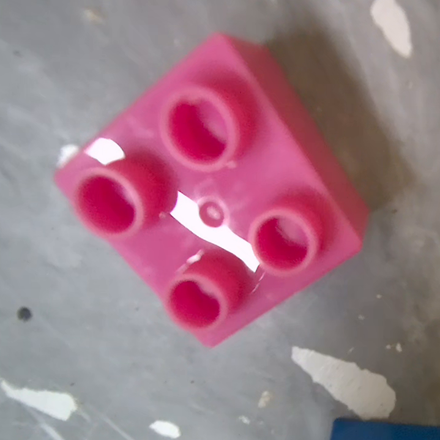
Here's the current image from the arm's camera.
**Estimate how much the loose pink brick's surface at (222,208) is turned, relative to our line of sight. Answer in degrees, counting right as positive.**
-20

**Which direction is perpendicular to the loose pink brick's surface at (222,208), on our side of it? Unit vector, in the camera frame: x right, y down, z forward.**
(-0.34, 0.29, -0.90)

